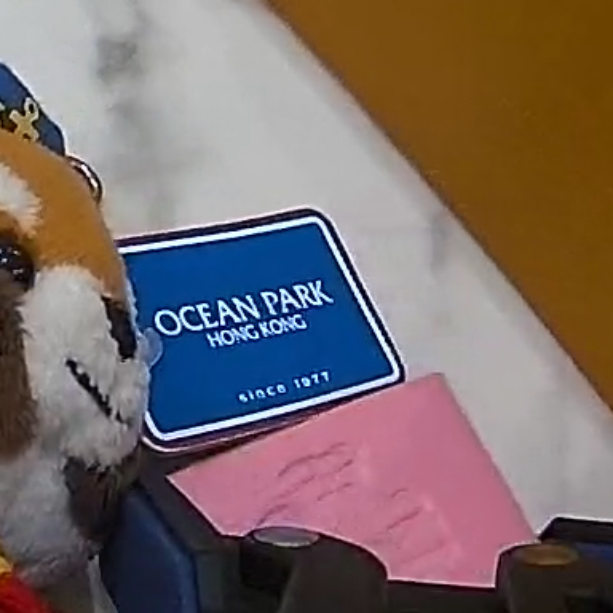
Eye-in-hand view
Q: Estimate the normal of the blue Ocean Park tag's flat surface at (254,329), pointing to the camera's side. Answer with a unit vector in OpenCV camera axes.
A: x=0.39, y=-0.57, z=-0.73
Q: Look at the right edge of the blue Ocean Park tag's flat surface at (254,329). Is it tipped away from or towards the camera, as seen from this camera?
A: away from the camera
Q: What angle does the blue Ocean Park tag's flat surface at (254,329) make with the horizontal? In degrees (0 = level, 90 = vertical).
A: 4 degrees
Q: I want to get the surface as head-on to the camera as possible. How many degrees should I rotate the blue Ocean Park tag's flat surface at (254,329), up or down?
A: turn it down by 36 degrees
